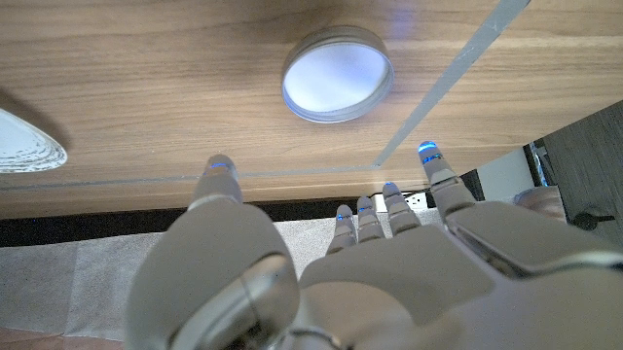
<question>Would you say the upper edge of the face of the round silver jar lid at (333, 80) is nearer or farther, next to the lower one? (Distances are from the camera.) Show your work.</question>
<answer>Normal (right, down, forward): [0.10, 0.95, -0.30]
Result: Nearer</answer>
